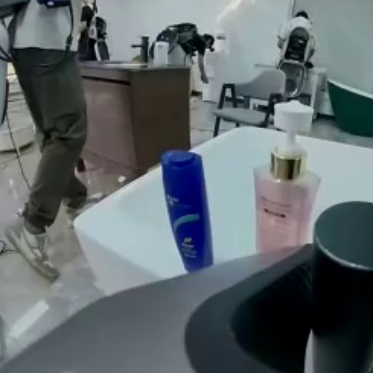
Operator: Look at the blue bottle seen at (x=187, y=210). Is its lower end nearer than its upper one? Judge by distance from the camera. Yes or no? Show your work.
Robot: Ends: lower (x=201, y=270); upper (x=179, y=150)
Axis, upper to lower (right, down, forward): (0.12, 0.87, 0.48)
Result: No.
